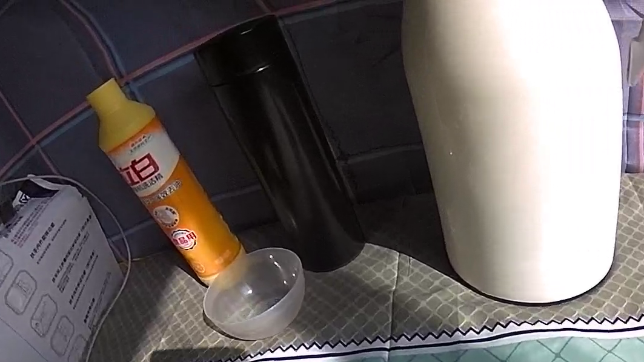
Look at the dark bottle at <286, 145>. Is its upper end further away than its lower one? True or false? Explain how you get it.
Ends: upper <235, 26>; lower <338, 267>
Axis, lower to upper (right, down, forward): x=-0.32, y=-0.83, z=-0.45
Result: false
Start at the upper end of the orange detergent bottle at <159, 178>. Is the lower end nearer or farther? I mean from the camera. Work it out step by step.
Ends: lower <224, 271>; upper <99, 86>
Axis, upper to lower (right, down, forward): x=0.38, y=0.83, z=0.41
Result: farther
